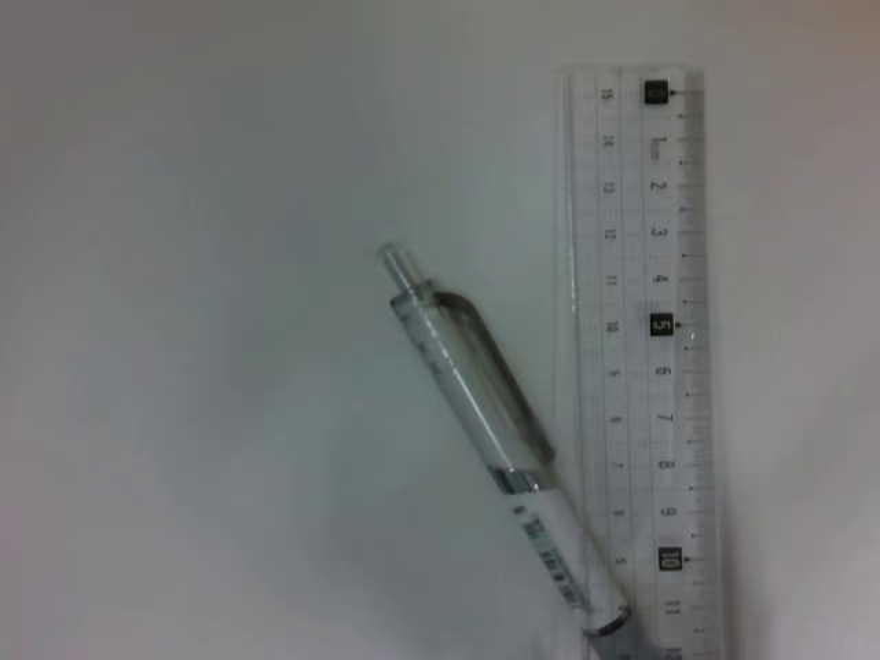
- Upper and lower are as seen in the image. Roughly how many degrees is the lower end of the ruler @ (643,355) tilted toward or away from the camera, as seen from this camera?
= Away from the camera by 2°.
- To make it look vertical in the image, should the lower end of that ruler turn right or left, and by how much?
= Turn it left by 3°.
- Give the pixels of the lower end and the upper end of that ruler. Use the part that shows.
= (662,659) and (627,60)
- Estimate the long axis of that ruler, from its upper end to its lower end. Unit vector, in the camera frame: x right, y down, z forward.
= x=0.06, y=1.00, z=-0.01
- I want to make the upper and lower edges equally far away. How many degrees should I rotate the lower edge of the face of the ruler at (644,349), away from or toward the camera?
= Turn it toward the camera by 2°.
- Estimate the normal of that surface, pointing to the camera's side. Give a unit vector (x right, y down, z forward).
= x=-0.13, y=0.00, z=-0.99
